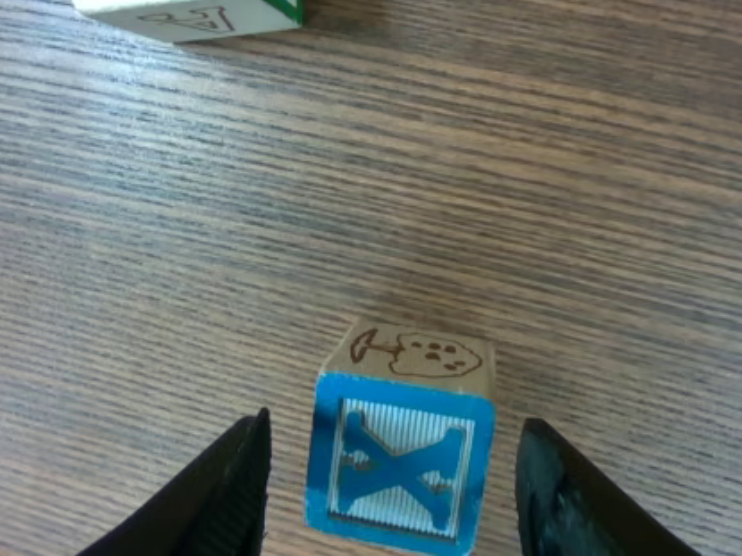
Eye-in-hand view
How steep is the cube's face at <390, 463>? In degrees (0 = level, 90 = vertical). 2 degrees.
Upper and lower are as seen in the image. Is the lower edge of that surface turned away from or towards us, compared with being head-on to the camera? Away from us.
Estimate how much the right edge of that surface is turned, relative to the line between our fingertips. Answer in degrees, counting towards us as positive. 8
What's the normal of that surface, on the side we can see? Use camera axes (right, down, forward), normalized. [-0.18, 0.17, -0.97]
